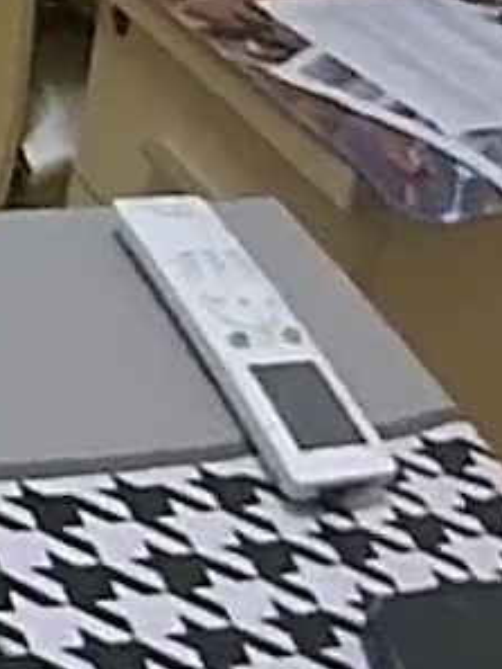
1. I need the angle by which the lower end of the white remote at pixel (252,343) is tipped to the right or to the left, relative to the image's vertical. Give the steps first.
Ends: lower (360,506); upper (135,184)
Result: 35° right
